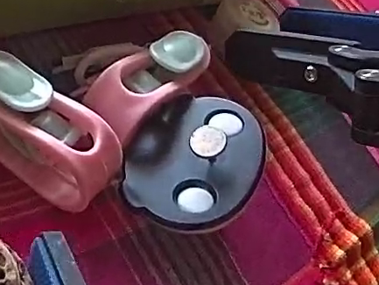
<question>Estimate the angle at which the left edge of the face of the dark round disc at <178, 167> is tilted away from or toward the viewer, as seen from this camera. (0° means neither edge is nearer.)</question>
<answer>3 deg away</answer>
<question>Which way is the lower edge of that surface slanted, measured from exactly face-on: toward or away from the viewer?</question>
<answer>toward</answer>
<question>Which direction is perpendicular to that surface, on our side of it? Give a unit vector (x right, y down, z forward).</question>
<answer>x=-0.04, y=-0.56, z=-0.83</answer>
